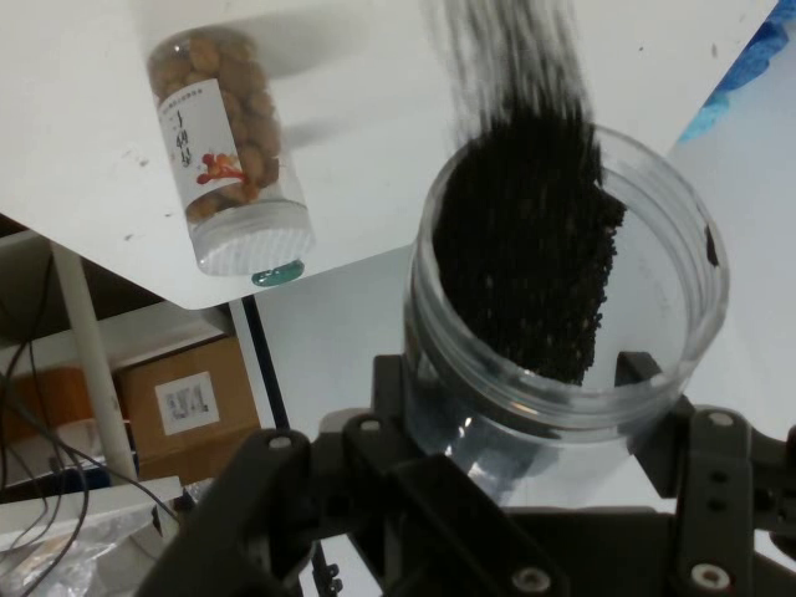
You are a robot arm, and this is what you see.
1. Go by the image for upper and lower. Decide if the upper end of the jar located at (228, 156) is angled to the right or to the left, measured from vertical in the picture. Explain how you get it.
Ends: upper (196, 30); lower (257, 272)
Result: to the left
